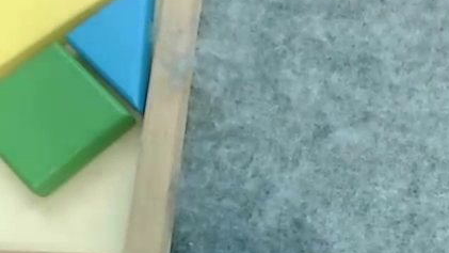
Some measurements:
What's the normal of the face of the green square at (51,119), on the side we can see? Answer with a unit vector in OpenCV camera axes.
[-0.18, -0.37, -0.91]
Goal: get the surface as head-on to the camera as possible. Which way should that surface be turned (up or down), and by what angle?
turn it down by 25°
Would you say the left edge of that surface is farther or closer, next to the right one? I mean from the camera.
farther
